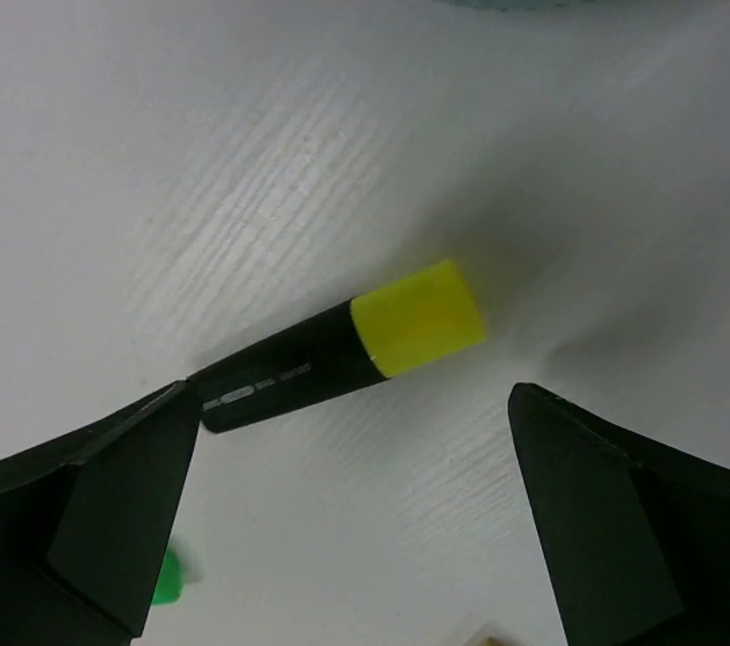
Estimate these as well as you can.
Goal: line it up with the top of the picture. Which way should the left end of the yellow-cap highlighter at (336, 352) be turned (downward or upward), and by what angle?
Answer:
Turn it upward by 22°
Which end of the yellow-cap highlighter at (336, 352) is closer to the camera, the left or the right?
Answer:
The right end
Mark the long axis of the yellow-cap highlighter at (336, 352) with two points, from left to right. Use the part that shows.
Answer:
(197, 408) and (472, 297)
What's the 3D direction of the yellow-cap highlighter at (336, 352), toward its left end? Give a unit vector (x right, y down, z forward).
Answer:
[-0.84, 0.35, 0.41]
